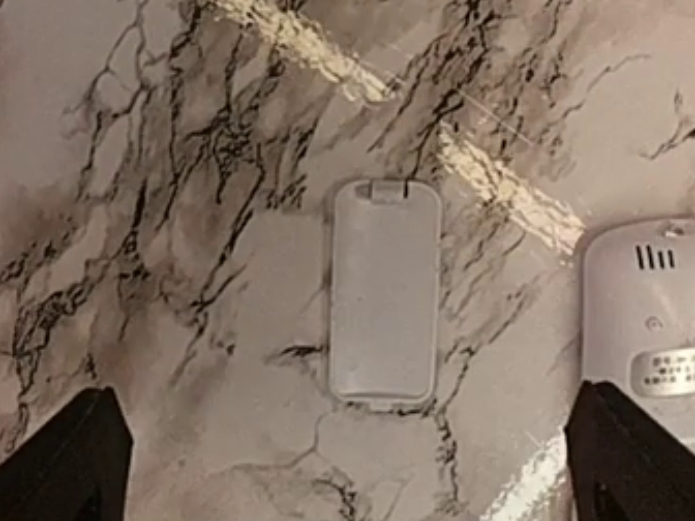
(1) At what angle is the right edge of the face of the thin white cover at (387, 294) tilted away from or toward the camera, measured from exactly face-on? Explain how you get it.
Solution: Normal (right, down, forward): x=-0.09, y=0.22, z=-0.97
Result: toward by 2°
